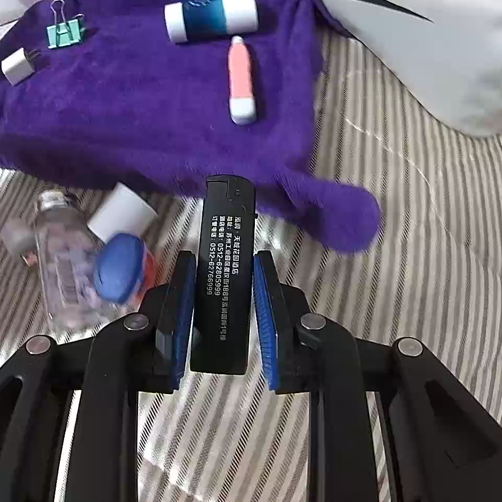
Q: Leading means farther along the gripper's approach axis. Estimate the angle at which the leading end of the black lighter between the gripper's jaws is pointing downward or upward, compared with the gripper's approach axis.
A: 51 degrees upward
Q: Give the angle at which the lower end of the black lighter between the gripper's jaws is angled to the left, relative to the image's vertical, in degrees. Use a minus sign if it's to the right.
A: 4
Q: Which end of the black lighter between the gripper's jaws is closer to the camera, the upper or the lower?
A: the lower end
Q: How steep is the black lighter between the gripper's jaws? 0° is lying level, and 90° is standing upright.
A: 5 degrees
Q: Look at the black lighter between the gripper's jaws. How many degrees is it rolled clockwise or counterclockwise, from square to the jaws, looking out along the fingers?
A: 5 degrees clockwise
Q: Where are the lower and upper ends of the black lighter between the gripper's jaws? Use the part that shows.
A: (218, 374) and (231, 175)
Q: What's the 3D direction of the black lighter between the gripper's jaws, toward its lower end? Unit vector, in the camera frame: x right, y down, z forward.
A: [-0.04, 0.98, -0.21]
